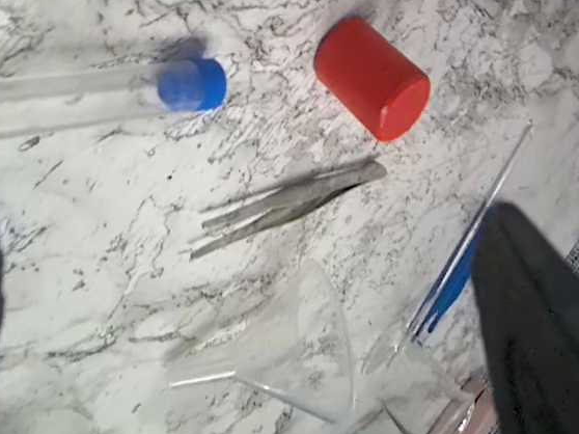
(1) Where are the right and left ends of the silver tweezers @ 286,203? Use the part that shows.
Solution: 383,165 and 187,243
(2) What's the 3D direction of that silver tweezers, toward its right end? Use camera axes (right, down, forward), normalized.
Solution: (0.71, -0.26, 0.65)
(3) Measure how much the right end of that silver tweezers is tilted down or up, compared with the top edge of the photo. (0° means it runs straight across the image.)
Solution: Up by 22°
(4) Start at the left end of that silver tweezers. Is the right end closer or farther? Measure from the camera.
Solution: Farther
